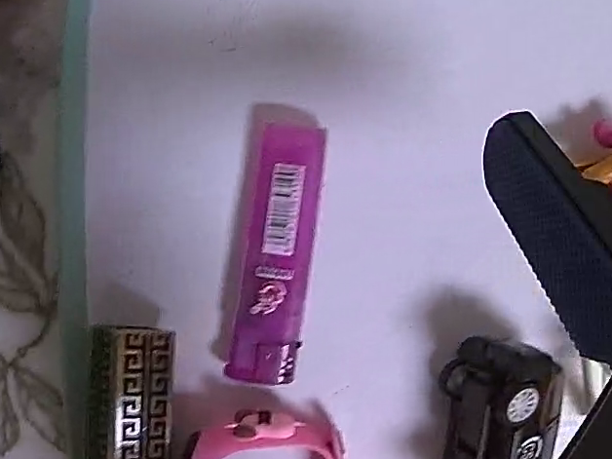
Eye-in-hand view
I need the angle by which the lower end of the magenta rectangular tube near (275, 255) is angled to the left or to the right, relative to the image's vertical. 7° to the left
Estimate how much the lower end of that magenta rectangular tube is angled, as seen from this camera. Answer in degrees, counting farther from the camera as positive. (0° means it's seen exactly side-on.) 9
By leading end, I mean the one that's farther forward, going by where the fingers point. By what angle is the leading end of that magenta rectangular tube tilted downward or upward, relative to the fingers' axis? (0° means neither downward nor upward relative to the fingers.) 54° upward
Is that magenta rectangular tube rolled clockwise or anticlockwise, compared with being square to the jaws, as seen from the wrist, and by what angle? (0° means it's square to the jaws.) 8° clockwise
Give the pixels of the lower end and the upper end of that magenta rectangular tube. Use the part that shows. (257, 384) and (290, 124)
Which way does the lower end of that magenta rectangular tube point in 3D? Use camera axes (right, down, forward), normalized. (-0.10, 0.99, 0.10)
